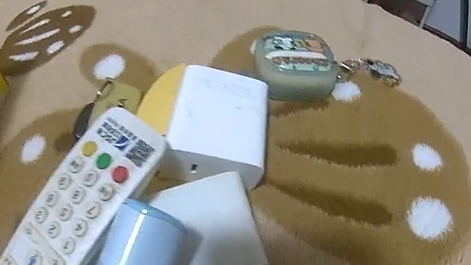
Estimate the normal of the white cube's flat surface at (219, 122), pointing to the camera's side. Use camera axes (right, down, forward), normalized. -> x=0.27, y=-0.57, z=-0.77
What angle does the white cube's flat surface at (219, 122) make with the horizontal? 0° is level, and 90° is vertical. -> 16°
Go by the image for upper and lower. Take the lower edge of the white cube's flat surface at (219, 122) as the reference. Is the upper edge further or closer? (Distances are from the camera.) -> further
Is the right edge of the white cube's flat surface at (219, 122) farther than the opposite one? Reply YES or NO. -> YES
